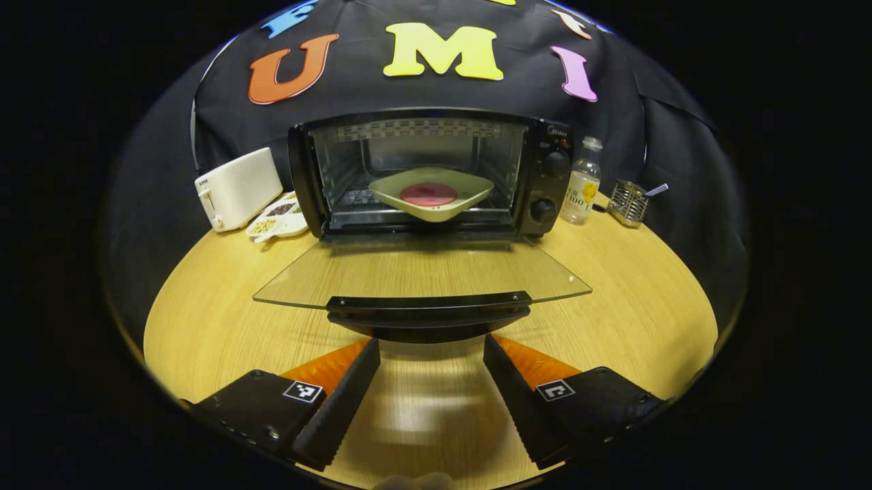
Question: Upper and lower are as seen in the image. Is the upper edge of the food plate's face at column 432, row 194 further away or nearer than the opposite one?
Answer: further away

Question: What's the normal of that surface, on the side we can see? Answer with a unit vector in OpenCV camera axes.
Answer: [0.00, -0.74, -0.68]

